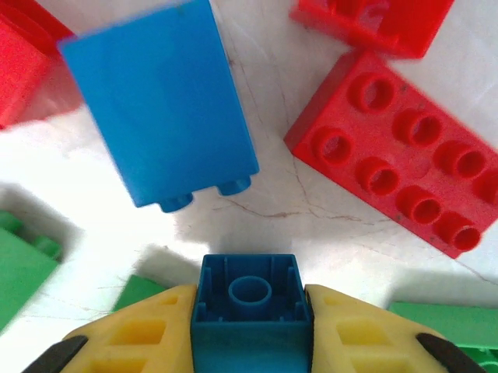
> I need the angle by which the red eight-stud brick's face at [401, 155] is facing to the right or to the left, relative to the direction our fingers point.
0°
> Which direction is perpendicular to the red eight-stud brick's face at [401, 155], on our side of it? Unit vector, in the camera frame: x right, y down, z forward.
[0.01, 0.35, -0.94]
